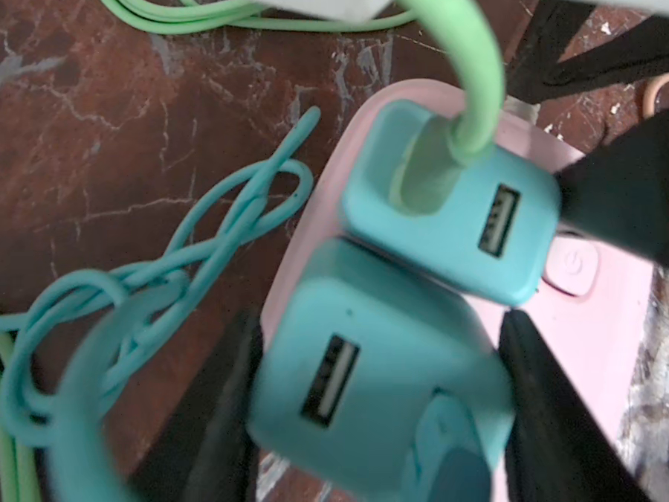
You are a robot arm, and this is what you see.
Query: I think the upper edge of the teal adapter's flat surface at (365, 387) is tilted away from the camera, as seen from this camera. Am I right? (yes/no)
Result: No.
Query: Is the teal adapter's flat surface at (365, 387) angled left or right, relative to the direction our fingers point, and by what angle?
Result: 0 degrees.
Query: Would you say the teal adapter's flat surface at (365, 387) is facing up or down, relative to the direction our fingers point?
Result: Up.
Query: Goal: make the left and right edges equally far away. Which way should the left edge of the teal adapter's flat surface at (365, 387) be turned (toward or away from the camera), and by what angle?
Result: Turn it 2 degrees toward the camera.
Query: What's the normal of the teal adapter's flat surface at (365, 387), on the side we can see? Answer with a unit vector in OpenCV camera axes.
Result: (-0.09, 0.15, -0.98)
